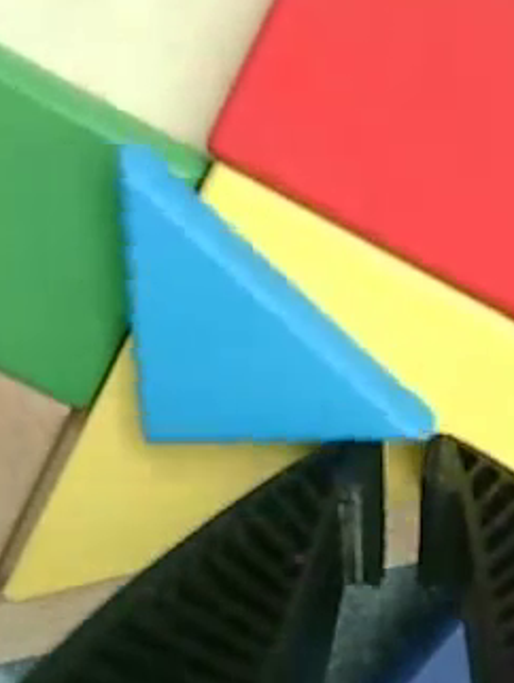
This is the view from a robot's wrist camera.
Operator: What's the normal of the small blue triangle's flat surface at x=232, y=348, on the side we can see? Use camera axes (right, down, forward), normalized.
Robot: x=-0.18, y=0.37, z=-0.91
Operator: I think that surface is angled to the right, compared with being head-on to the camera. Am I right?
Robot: no
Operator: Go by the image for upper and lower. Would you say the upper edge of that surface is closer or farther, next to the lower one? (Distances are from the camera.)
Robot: closer
